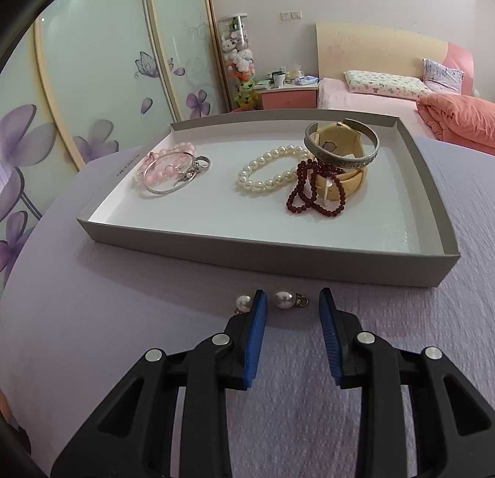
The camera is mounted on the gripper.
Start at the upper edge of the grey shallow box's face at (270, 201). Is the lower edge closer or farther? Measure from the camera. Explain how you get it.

Normal (right, down, forward): x=-0.24, y=-0.61, z=-0.75
Result: closer

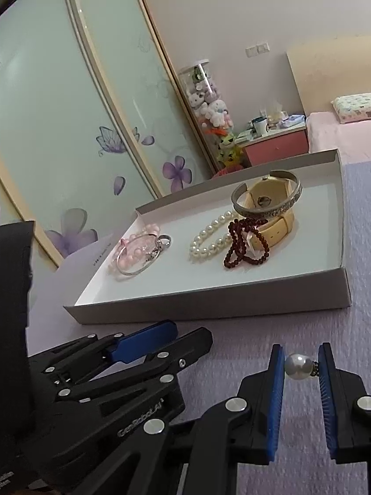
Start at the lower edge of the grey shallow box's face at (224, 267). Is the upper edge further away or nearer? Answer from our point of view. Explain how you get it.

Normal (right, down, forward): x=-0.51, y=-0.73, z=-0.45
Result: further away

